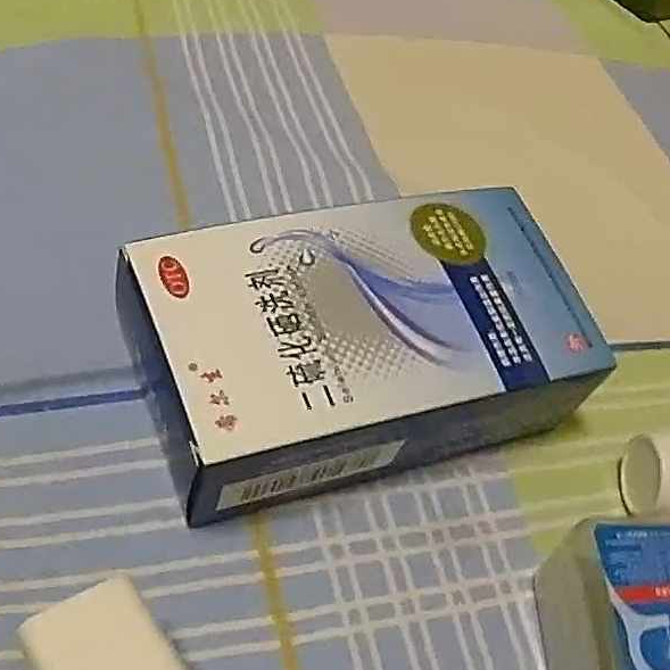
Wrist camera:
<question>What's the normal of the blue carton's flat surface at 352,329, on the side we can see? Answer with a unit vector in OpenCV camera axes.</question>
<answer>x=0.24, y=-0.55, z=-0.80</answer>
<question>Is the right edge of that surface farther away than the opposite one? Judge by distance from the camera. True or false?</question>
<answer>True.</answer>
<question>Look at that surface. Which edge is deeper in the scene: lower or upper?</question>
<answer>Upper.</answer>
